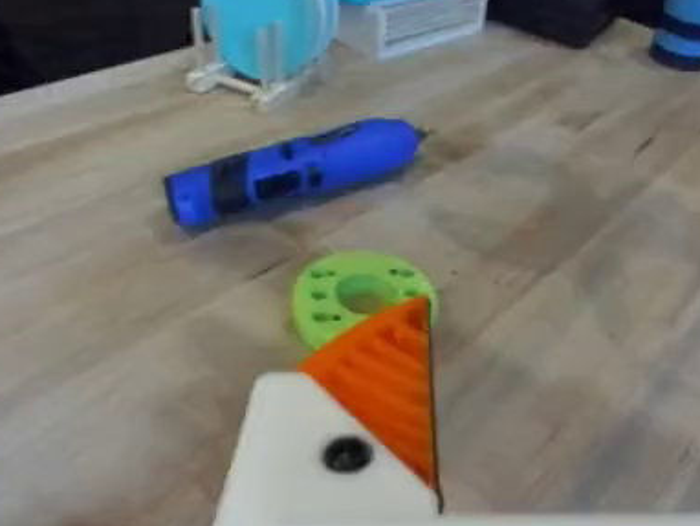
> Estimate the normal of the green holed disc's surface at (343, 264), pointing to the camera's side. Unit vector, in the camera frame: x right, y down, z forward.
(0.05, -0.76, -0.65)
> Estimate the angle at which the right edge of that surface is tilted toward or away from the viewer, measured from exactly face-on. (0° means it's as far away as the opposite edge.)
4° away.
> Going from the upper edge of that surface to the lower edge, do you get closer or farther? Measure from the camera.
Closer.
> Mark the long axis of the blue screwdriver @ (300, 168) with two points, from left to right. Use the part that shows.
(167, 204) and (426, 135)
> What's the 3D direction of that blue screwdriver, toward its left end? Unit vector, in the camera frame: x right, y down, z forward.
(-0.86, 0.31, -0.39)
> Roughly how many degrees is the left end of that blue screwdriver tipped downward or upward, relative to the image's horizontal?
15° down.
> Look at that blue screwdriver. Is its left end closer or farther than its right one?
Closer.
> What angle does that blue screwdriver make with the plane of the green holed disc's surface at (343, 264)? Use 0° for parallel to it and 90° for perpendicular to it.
2°.
